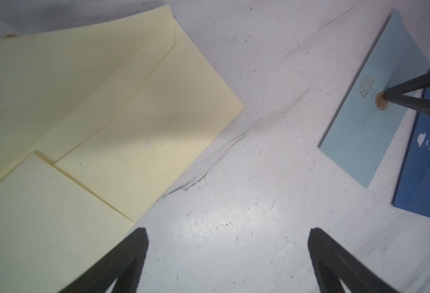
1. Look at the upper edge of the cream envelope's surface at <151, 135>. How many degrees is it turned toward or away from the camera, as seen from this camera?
toward the camera by 2 degrees
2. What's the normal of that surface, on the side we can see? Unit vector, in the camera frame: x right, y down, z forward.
x=0.15, y=0.09, z=-0.98
